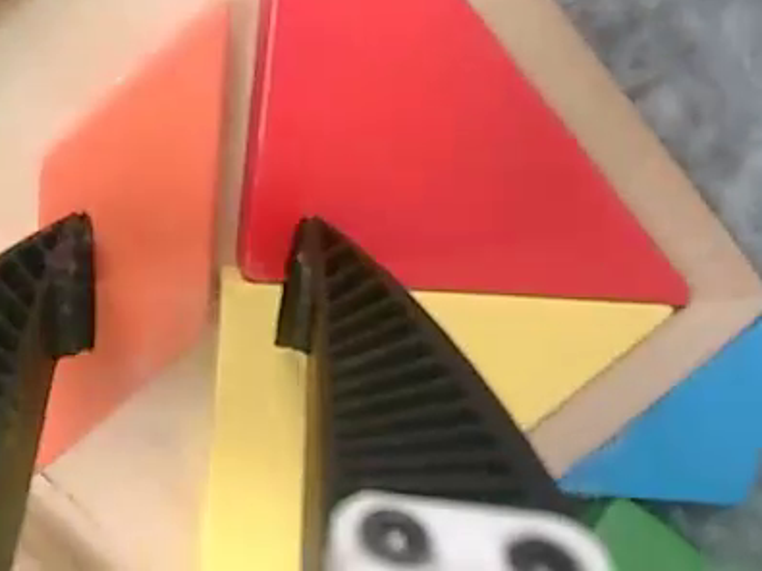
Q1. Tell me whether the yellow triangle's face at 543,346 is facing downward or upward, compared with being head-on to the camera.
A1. Downward

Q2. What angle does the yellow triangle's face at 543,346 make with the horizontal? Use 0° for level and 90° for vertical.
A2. 1°

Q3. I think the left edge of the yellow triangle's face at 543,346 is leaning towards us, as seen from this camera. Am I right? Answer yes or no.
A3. Yes

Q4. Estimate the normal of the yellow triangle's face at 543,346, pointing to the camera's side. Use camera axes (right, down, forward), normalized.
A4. x=0.29, y=0.33, z=-0.90

